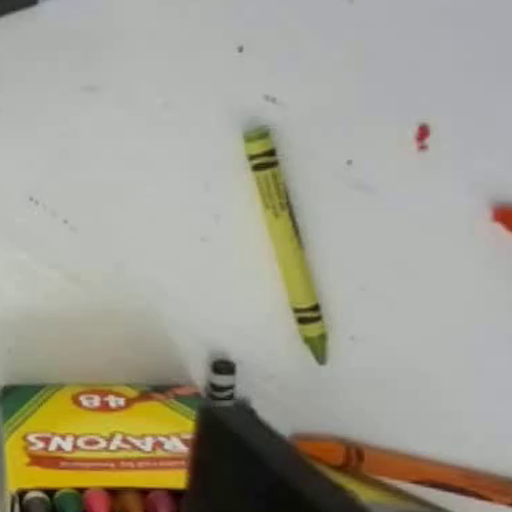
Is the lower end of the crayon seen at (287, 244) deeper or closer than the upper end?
Deeper
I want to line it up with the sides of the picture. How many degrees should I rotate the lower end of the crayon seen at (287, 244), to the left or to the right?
Turn it 16° to the left
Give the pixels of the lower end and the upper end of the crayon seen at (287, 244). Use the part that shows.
(321, 364) and (253, 126)
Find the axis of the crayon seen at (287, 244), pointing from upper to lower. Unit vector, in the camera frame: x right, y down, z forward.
[0.25, 0.90, 0.36]
